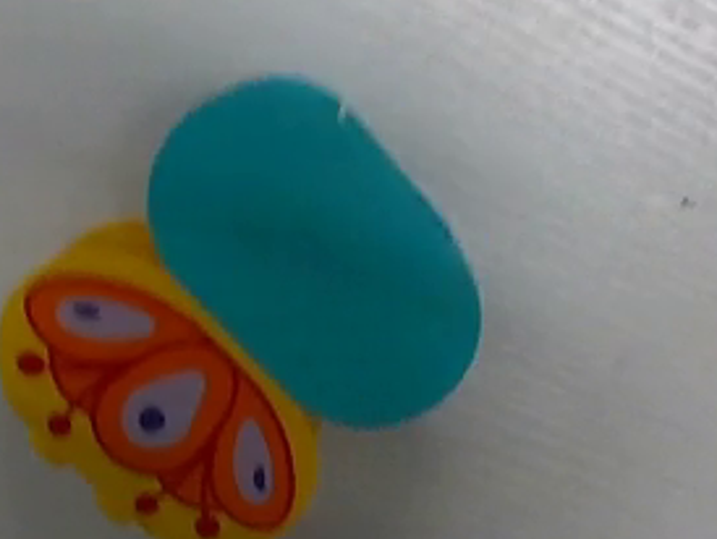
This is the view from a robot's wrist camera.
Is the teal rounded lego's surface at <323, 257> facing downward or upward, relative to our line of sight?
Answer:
Downward.
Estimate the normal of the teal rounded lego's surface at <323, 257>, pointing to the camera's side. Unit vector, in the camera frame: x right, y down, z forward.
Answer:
[0.01, 0.19, -0.98]
